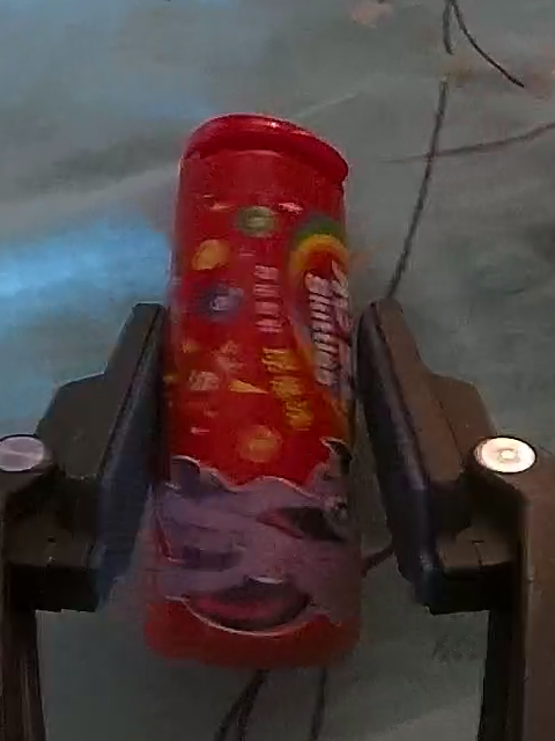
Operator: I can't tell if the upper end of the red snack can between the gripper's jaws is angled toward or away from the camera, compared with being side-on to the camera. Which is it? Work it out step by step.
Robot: Ends: upper column 265, row 116; lower column 247, row 667
Axis, lower to upper (right, down, forward): (0.02, -0.95, 0.32)
Result: Away
